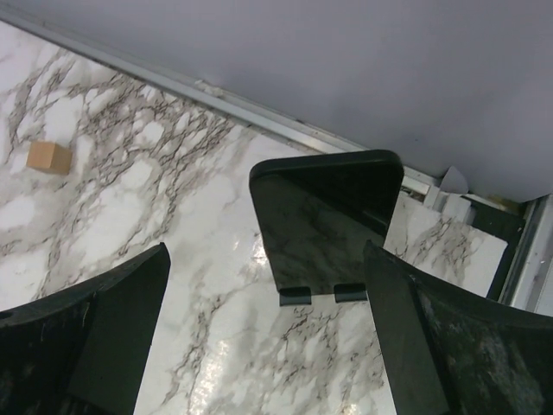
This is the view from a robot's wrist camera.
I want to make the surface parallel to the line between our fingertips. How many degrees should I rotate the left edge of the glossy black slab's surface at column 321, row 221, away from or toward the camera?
turn it away from the camera by 2°
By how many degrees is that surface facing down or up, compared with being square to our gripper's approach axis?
down by 7°
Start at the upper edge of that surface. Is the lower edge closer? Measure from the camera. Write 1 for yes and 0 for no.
0
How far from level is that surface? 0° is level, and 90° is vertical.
68°
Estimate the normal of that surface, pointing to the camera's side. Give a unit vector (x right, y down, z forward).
[0.04, 0.83, -0.55]
